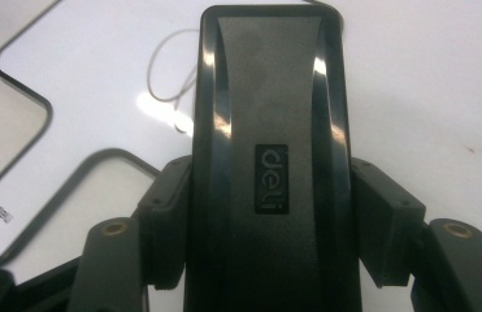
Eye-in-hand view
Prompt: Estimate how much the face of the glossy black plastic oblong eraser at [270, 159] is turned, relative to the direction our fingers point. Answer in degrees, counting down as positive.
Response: -29

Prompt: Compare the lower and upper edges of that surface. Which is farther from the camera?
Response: upper

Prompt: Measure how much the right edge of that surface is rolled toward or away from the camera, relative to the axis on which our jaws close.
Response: 4 degrees toward

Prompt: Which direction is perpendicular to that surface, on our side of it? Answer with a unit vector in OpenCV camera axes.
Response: [-0.06, -0.20, -0.98]

